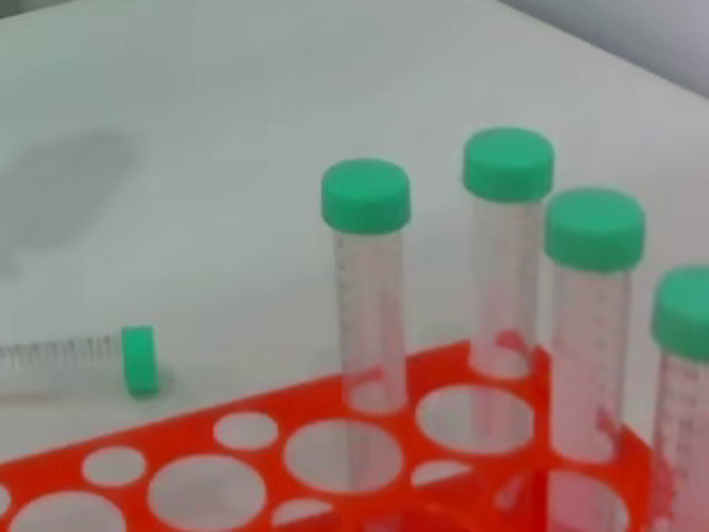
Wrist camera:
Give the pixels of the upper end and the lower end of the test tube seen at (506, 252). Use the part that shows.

(508, 129) and (504, 379)

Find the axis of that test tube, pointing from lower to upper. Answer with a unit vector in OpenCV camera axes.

[-0.03, -0.77, -0.64]

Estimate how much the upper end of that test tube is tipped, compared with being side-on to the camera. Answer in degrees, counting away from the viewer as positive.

-40

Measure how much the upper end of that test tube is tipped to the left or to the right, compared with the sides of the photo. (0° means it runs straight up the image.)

Right by 1 degree

